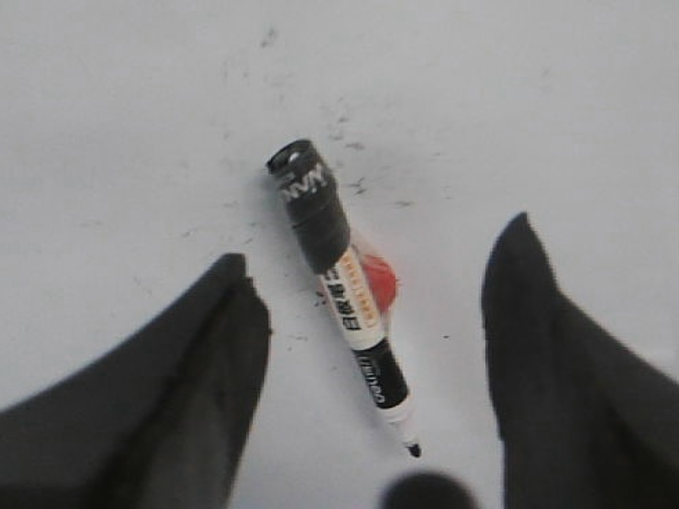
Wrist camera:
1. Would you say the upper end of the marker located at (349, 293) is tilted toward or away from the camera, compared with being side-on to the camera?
toward
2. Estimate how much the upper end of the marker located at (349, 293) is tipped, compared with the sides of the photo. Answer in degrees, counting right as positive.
-22
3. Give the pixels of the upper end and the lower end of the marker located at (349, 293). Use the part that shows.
(288, 144) and (417, 457)
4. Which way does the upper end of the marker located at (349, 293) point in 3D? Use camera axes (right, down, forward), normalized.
(-0.34, -0.81, -0.47)
